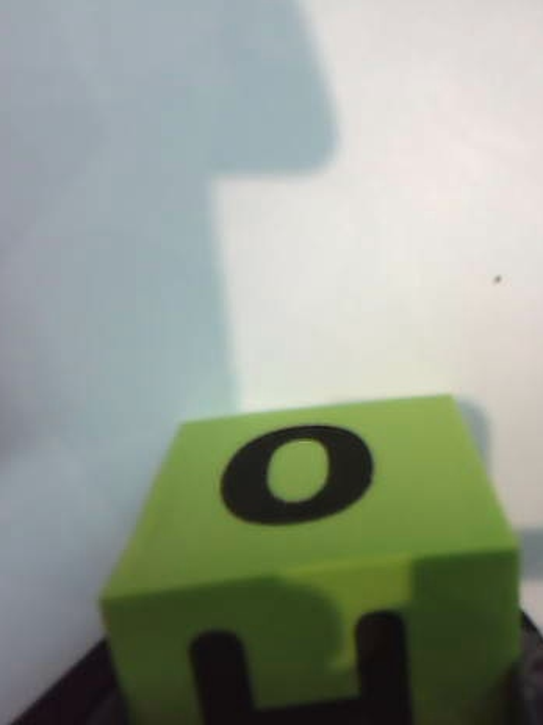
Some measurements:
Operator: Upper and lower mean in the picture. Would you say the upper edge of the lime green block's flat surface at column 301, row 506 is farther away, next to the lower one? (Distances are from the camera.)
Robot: yes
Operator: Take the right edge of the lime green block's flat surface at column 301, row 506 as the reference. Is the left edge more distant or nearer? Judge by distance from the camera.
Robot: more distant
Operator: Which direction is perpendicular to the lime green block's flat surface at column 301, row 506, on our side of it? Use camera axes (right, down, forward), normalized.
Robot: [-0.12, -0.94, -0.31]
